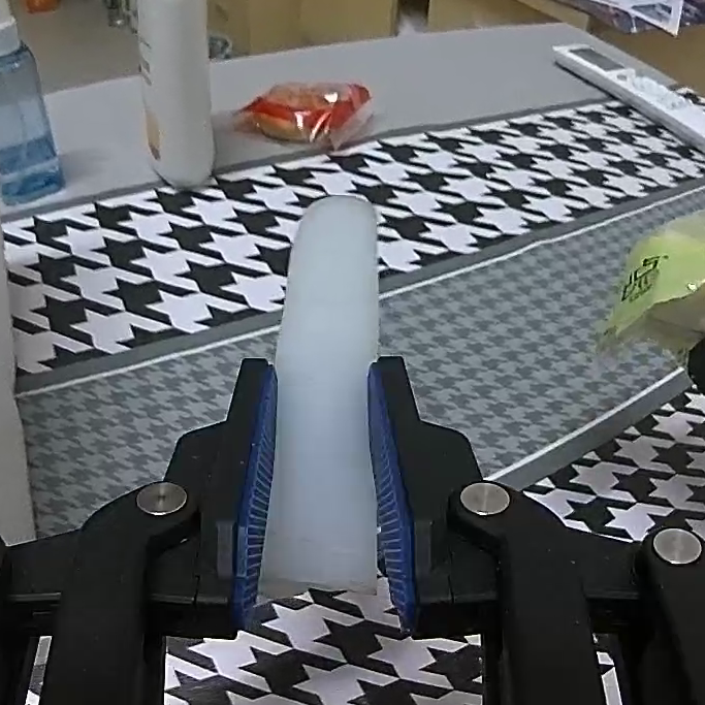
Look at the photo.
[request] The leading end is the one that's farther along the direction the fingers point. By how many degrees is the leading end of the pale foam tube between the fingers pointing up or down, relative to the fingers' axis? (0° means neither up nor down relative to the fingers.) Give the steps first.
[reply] Ends: upper 336,196; lower 317,601
Axis, lower to upper (right, down, forward): [0.02, -0.86, 0.50]
Fingers: [-0.06, -0.47, 0.88]
Result: 32 deg up
